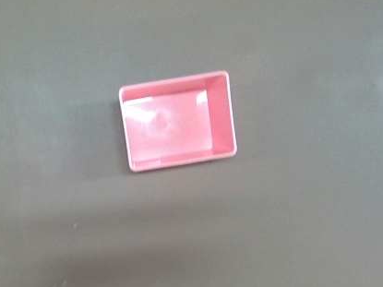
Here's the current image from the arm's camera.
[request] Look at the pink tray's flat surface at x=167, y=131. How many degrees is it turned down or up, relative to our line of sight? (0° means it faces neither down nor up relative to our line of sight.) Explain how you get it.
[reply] Normal (right, down, forward): x=0.26, y=-0.03, z=-0.96
Result: up by 4°
